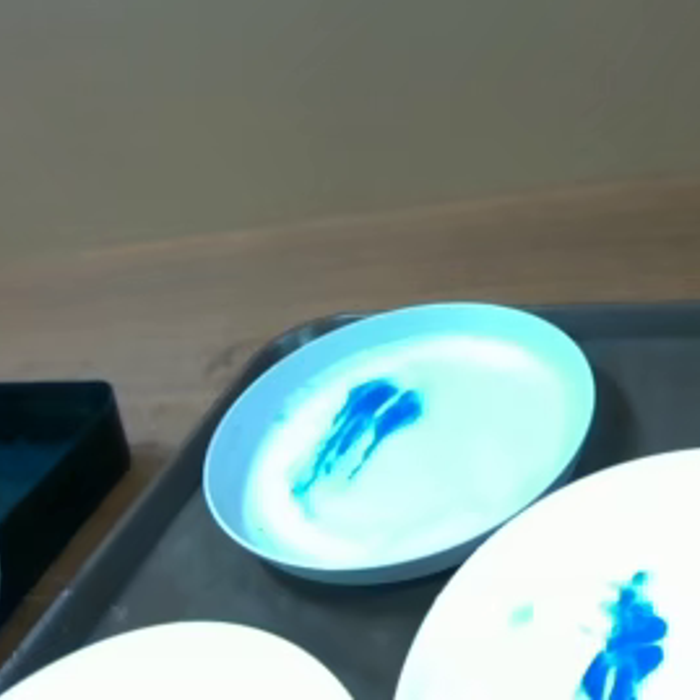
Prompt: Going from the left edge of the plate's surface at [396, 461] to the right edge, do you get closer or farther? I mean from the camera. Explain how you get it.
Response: Normal (right, down, forward): x=-0.28, y=-0.79, z=-0.54
Result: closer

